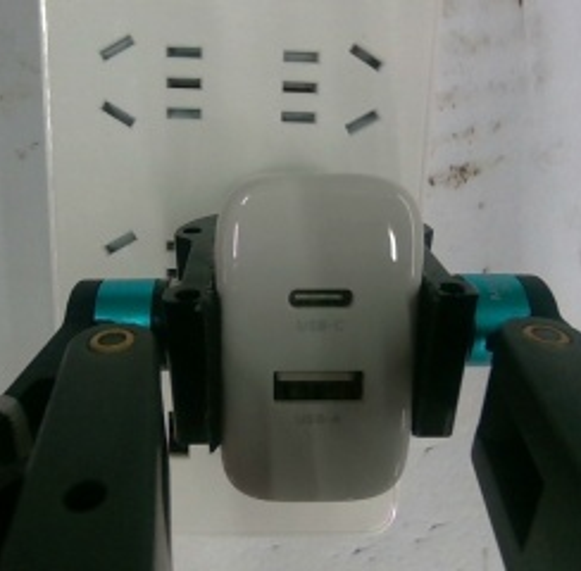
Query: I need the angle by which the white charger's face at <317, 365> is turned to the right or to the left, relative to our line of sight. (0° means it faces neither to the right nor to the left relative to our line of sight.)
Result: Right by 7°
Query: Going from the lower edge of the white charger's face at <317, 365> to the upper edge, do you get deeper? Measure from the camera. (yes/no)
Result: No
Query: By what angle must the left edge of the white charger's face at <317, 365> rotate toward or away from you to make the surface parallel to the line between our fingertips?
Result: 0°
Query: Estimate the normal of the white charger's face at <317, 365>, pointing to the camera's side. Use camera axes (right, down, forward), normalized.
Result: [0.06, 0.18, -0.98]
